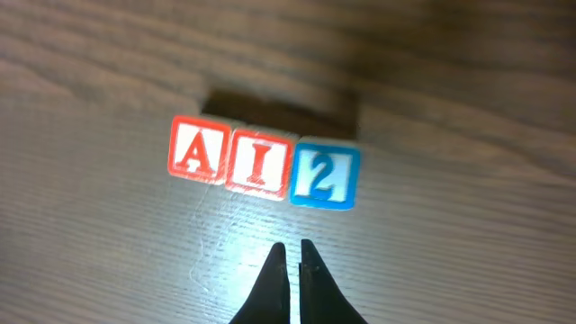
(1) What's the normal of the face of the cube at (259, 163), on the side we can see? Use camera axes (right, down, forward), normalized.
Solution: (-0.12, 0.15, -0.98)
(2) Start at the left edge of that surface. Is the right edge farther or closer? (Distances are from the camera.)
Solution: closer
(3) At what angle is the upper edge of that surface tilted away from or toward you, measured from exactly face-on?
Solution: 9 degrees toward
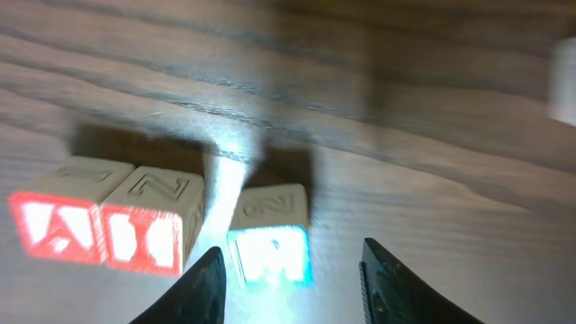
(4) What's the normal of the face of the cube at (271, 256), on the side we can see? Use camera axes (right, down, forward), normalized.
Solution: (-0.04, 0.39, -0.92)
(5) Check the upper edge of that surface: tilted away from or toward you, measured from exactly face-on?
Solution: toward
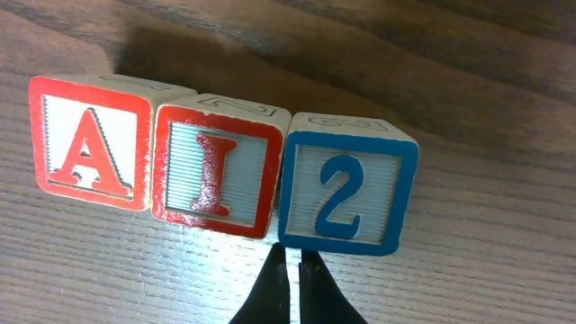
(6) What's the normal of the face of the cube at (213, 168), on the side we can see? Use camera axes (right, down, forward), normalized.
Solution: (-0.06, 0.29, -0.96)
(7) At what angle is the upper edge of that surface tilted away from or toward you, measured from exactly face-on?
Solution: 19 degrees toward
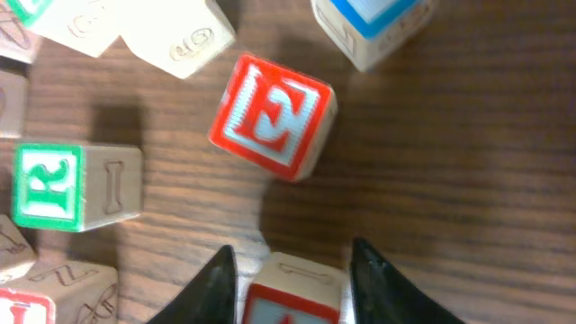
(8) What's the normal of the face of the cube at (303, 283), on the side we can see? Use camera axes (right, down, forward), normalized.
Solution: (0.20, -0.98, -0.03)
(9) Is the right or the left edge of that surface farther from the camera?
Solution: right
